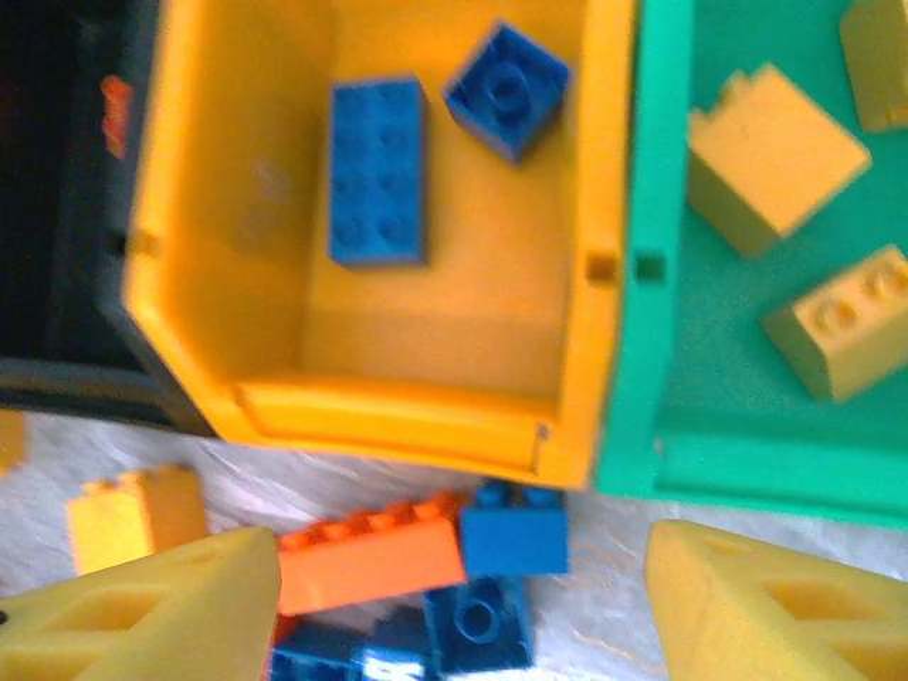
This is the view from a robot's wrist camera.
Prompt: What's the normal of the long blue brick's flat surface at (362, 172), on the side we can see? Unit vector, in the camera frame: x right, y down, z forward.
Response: [-0.14, -0.07, -0.99]

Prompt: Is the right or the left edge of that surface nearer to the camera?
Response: Right

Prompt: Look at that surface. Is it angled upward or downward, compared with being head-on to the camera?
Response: Up

